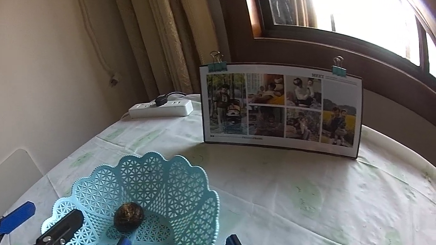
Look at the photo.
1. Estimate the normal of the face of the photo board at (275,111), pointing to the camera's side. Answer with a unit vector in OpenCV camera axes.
[-0.24, 0.15, -0.96]
